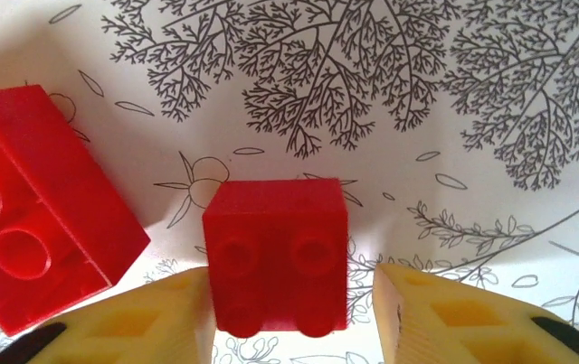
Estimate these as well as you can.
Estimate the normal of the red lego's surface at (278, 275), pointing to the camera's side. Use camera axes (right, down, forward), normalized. x=-0.05, y=0.33, z=-0.94
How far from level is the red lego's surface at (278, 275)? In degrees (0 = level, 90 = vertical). 2 degrees.
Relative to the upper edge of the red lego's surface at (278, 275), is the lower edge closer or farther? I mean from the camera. Farther.
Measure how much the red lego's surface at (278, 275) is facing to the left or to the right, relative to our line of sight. Left by 5 degrees.
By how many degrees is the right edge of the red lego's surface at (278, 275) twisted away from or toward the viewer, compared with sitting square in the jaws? Toward by 3 degrees.
